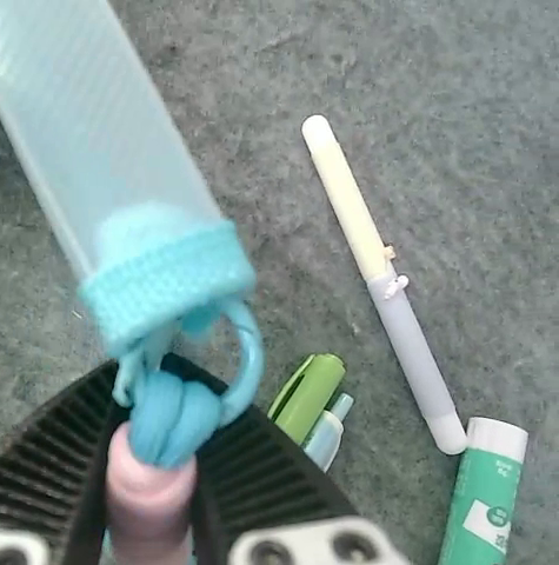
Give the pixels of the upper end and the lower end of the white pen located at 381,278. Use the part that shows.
311,116 and 457,453
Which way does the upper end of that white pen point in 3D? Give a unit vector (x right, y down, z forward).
(-0.36, -0.93, 0.11)
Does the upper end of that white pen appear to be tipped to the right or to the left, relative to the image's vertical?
To the left.
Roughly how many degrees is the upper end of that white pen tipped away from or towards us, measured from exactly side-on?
3° away from us.
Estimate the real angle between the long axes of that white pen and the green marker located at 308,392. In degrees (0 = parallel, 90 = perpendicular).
59°.
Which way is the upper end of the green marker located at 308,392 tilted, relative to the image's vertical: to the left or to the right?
To the right.
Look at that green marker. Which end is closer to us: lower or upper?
The lower end.
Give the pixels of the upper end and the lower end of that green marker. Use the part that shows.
334,355 and 281,430
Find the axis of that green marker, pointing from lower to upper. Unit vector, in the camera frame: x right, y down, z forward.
(0.57, -0.74, 0.36)
